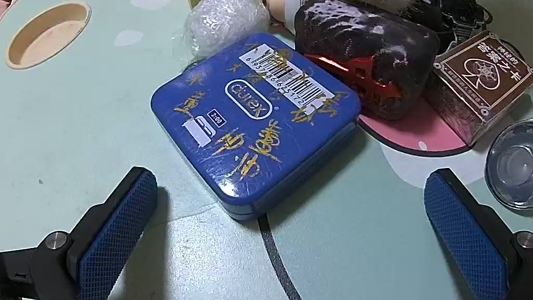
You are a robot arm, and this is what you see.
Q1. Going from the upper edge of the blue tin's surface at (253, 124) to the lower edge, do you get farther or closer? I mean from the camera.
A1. closer

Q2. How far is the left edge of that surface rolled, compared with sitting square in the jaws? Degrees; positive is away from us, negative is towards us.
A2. 0

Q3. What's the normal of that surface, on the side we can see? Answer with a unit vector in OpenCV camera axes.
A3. [-0.05, -0.51, -0.86]

